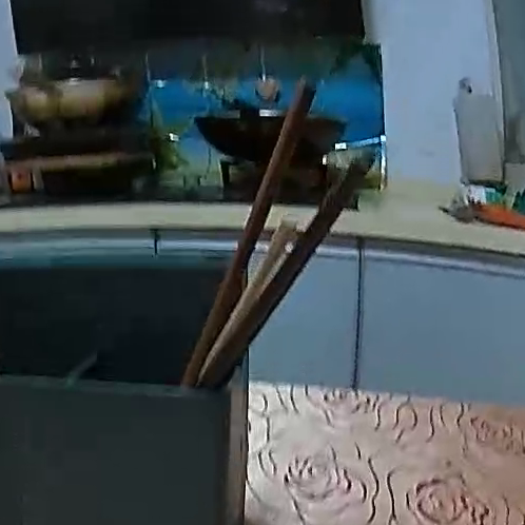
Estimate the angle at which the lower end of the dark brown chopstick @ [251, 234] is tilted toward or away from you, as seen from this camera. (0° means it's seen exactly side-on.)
16° away from me
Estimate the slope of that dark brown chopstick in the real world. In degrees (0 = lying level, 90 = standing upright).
66°
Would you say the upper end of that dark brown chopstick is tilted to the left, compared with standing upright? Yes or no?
no
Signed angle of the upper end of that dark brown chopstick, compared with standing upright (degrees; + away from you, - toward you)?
-8
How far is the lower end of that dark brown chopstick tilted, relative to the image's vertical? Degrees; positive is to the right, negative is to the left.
-22
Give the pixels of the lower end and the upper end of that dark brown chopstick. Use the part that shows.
[187, 387] and [308, 82]
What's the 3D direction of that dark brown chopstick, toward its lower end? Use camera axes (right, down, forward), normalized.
(-0.39, 0.88, 0.28)
